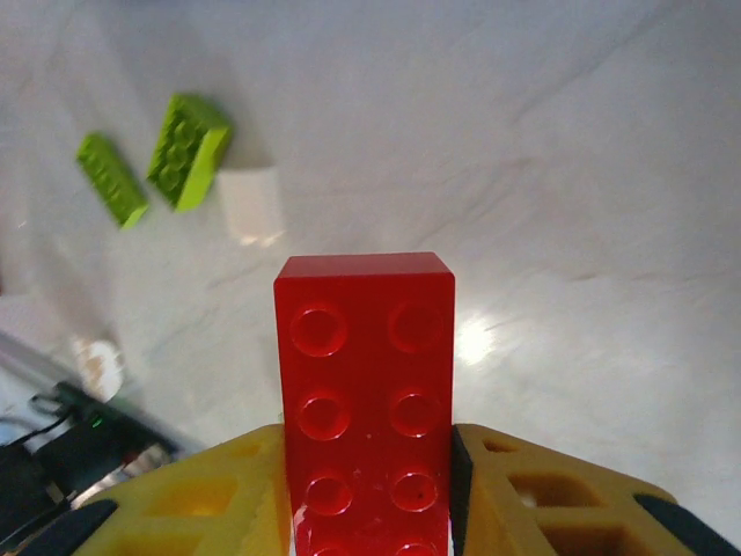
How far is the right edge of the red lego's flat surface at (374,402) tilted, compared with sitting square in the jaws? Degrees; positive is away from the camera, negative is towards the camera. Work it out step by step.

Normal (right, down, forward): [0.03, 0.16, -0.99]
Line between the fingertips: [1.00, -0.01, 0.00]
Result: 2

